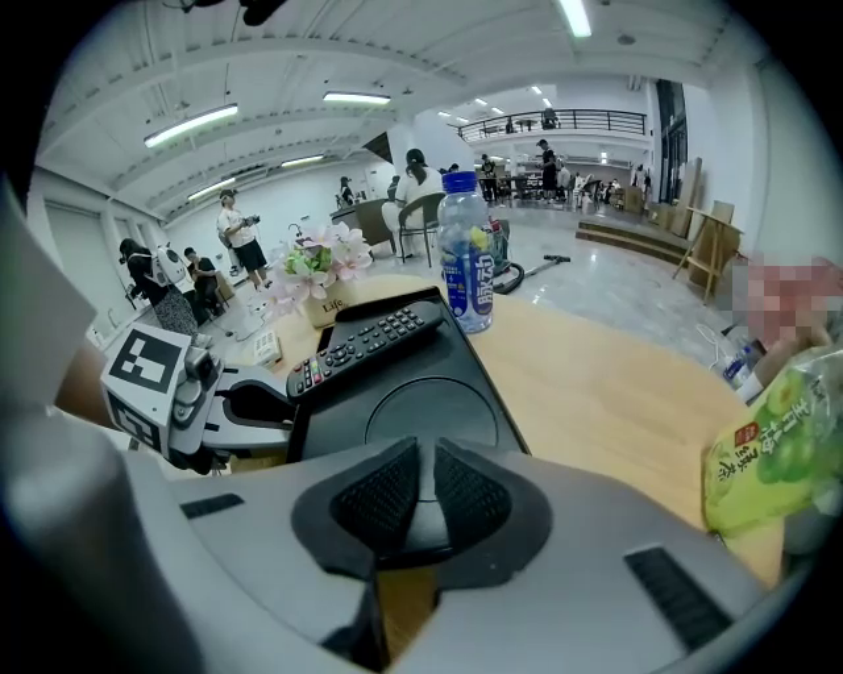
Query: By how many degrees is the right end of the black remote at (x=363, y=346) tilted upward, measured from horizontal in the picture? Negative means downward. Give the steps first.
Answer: Ends: right (x=438, y=305); left (x=285, y=392)
Result: 30
